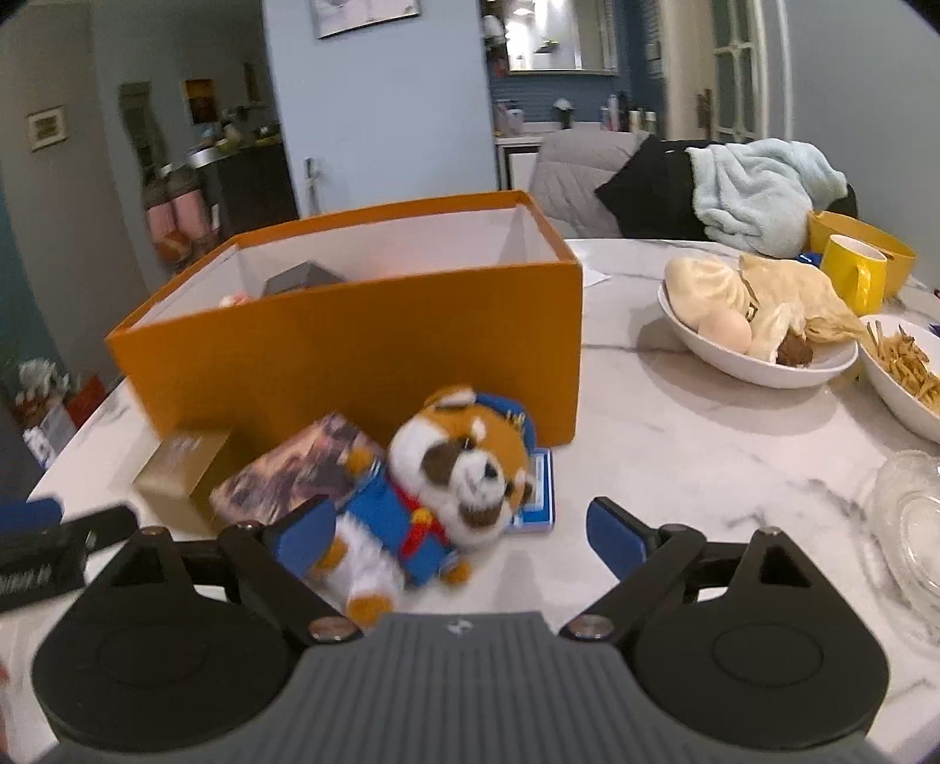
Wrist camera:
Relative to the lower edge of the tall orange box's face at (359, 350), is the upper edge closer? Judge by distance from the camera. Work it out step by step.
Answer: Normal (right, down, forward): [0.02, 0.56, -0.83]
Result: Yes.
